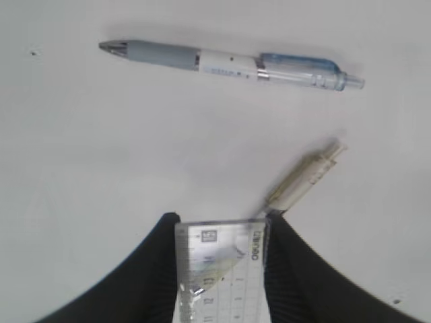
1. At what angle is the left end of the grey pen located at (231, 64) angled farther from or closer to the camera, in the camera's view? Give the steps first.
Ends: left (99, 46); right (364, 80)
Axis, right to left (right, down, forward): (-0.99, -0.12, -0.03)
Result: 3 degrees closer to the camera
